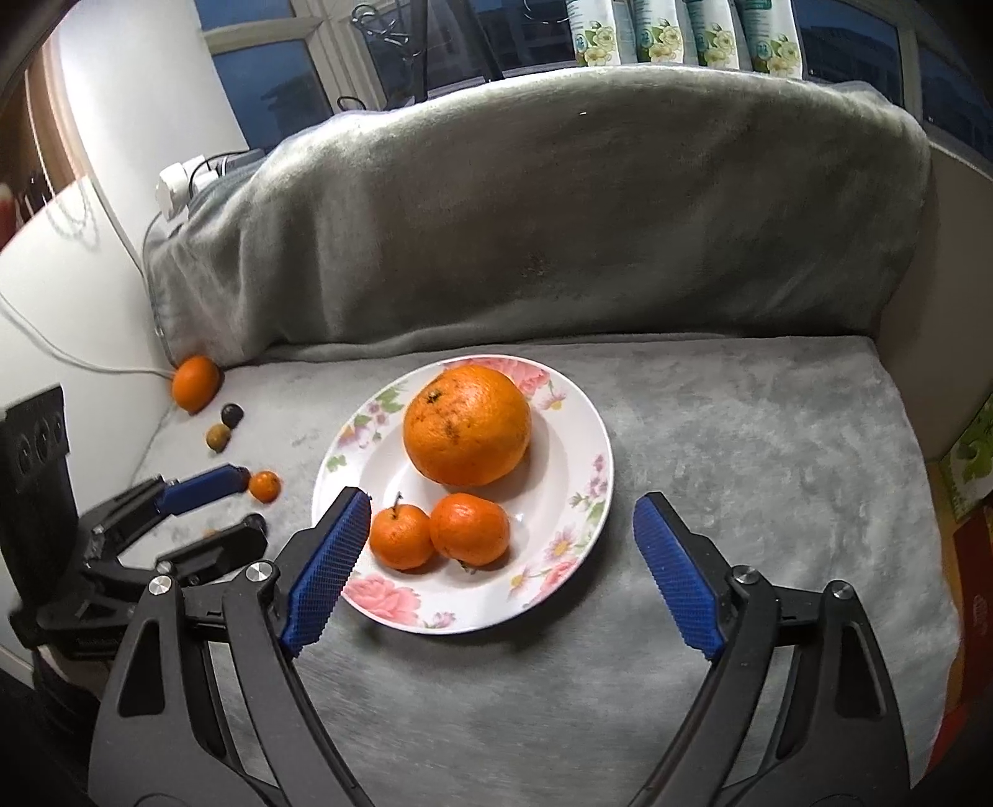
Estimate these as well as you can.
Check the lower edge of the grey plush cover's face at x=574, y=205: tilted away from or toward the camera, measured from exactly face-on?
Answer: away
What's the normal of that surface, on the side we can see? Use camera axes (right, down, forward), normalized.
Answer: [-0.21, 0.78, -0.59]
